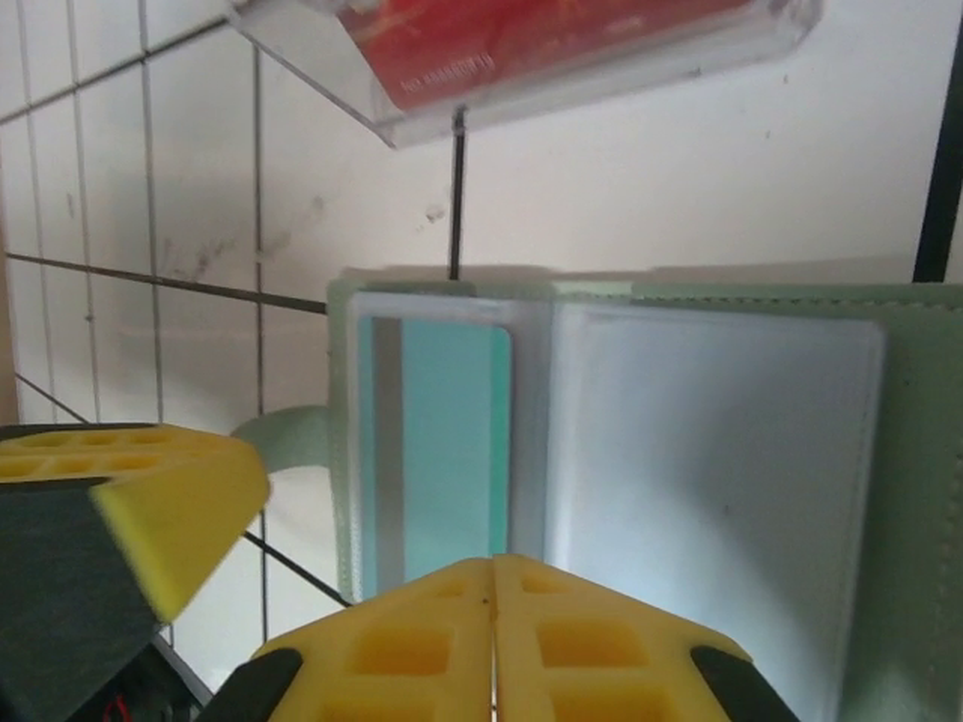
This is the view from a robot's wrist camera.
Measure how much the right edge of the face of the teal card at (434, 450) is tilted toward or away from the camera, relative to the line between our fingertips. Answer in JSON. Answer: {"direction": "toward", "degrees": 39}
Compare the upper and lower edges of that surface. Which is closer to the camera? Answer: the upper edge
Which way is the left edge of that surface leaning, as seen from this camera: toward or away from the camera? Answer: away
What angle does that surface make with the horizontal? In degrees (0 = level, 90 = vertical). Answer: 1°
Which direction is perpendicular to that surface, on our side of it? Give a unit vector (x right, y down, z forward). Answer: x=-0.64, y=0.11, z=-0.76
